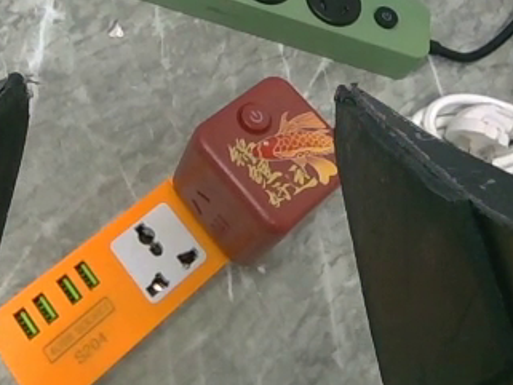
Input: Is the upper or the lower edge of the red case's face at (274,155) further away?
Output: upper
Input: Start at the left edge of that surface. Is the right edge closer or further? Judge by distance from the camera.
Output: further
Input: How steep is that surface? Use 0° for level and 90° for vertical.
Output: 3°
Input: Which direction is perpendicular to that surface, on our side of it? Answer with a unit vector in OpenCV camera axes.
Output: (0.27, -0.33, -0.90)
